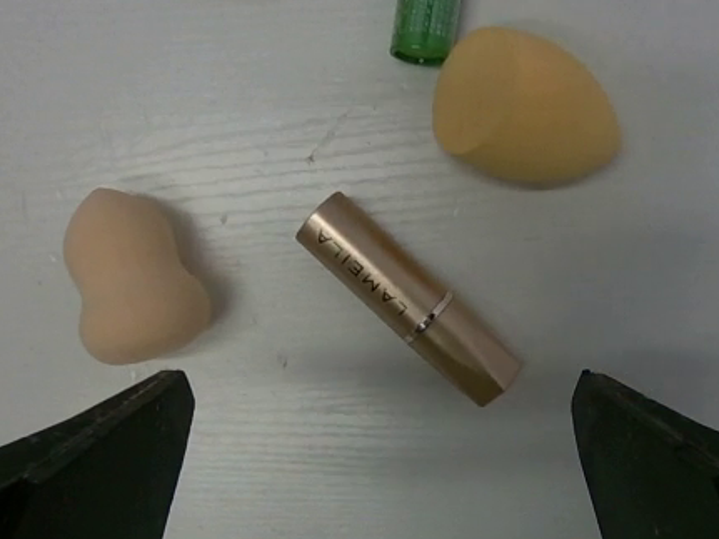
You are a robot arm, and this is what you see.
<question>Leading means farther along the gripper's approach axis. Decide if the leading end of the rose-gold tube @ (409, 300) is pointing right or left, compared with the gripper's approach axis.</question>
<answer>Left.</answer>
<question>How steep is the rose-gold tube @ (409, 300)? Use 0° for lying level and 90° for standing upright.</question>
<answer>1°.</answer>
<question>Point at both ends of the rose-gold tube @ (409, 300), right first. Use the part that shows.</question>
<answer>(504, 391) and (315, 209)</answer>
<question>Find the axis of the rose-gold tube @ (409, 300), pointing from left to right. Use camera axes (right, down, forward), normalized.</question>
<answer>(0.72, 0.69, -0.07)</answer>
